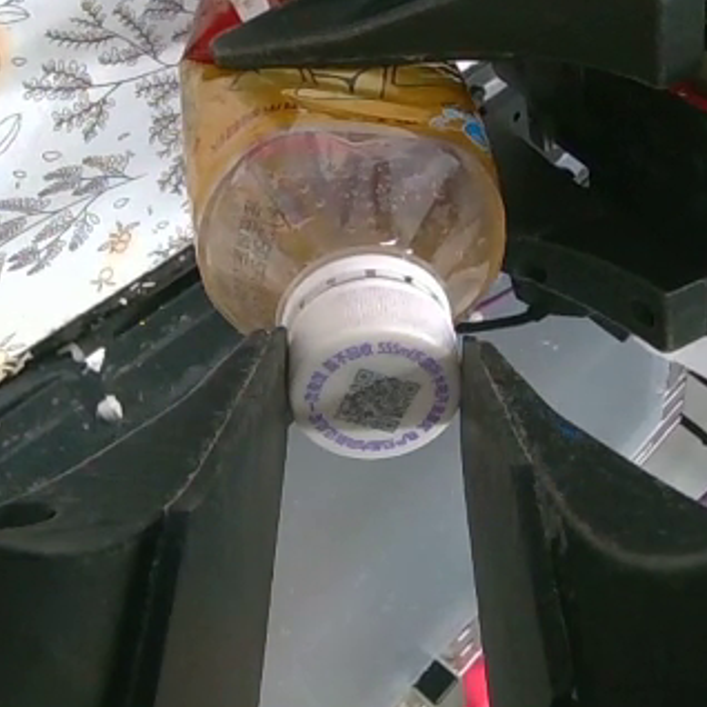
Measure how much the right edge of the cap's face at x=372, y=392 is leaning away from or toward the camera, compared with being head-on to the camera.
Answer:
away from the camera by 7 degrees
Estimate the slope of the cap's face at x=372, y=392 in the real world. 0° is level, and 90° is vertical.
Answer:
39 degrees
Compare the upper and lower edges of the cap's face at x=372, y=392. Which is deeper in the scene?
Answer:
the lower edge
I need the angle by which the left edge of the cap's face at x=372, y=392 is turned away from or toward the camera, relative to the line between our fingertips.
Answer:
toward the camera by 7 degrees
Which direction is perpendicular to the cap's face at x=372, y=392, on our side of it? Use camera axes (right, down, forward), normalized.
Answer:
x=0.09, y=0.54, z=-0.84
